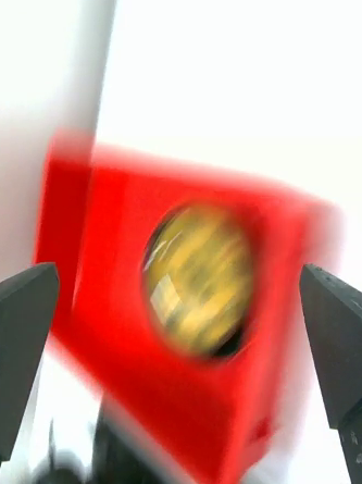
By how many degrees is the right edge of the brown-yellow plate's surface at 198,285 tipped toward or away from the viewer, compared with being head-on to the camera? Toward by 44 degrees.
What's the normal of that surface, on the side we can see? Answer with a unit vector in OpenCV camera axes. (-0.72, 0.00, -0.69)
